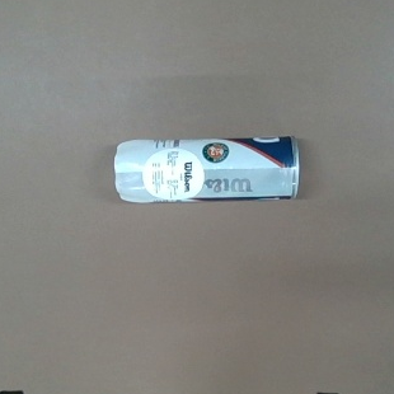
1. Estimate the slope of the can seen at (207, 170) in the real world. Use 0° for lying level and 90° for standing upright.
0 deg
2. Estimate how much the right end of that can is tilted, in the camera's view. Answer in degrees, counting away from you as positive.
0
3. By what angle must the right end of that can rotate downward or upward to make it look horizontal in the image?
turn it up by 1 deg
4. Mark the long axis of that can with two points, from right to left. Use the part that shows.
(299, 172) and (115, 168)
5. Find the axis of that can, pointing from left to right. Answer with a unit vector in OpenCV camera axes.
(1.00, 0.02, -0.03)
